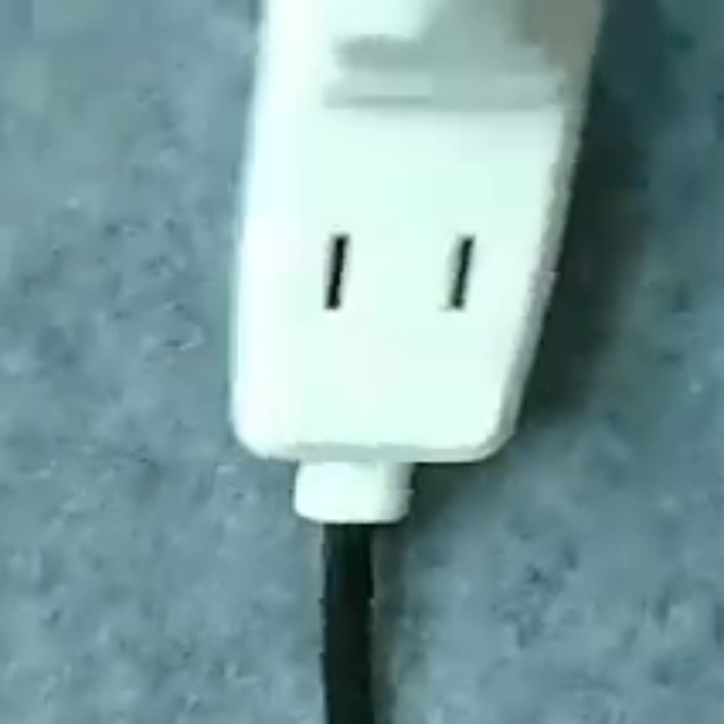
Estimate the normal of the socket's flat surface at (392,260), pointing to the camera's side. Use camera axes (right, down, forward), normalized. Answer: x=0.13, y=0.25, z=-0.96
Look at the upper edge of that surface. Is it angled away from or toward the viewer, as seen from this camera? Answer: toward
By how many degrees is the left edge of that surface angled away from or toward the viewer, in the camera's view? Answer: toward by 9 deg
